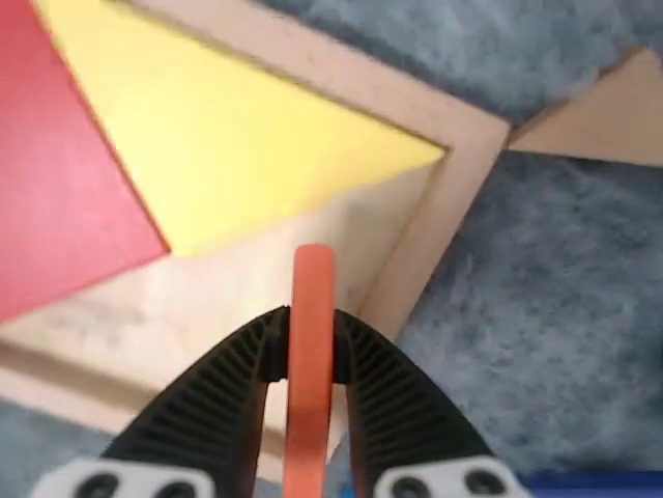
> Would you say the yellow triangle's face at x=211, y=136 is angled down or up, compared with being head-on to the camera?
Down
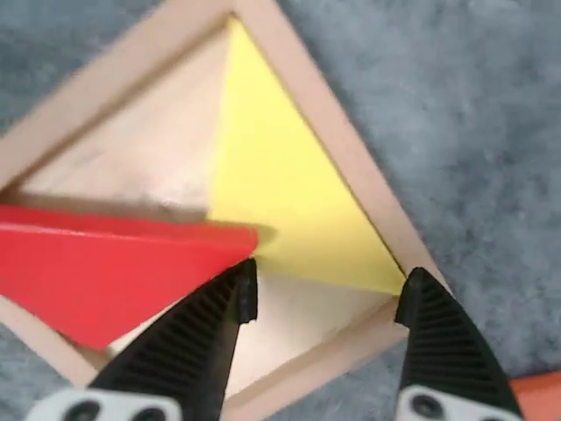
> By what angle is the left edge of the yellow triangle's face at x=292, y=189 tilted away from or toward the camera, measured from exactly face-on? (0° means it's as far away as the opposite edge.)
Toward by 4 degrees
